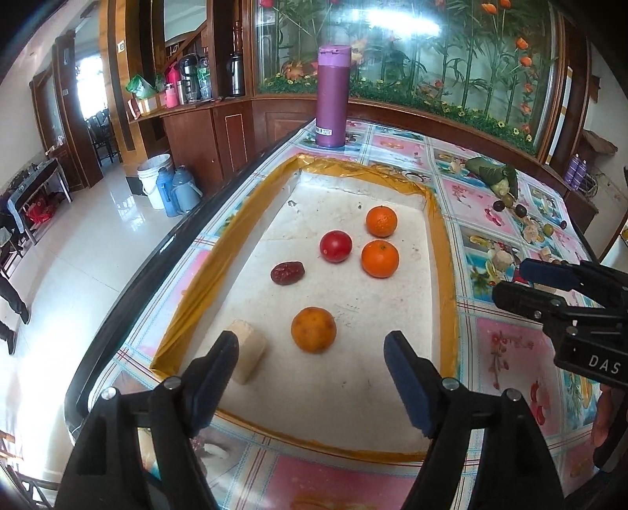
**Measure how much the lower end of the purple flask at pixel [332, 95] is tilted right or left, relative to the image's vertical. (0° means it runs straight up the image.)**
2 degrees left.

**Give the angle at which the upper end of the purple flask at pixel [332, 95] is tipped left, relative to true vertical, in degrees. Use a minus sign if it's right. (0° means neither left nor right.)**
1

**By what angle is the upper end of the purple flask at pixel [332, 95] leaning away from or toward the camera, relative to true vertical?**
1 degree away from the camera.

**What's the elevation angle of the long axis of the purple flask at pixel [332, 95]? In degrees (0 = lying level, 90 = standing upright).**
89 degrees.

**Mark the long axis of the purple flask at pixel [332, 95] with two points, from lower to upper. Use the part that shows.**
[330, 148] and [334, 44]

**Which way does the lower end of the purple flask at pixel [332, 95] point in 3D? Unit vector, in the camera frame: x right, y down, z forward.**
[-0.02, 0.71, 0.70]

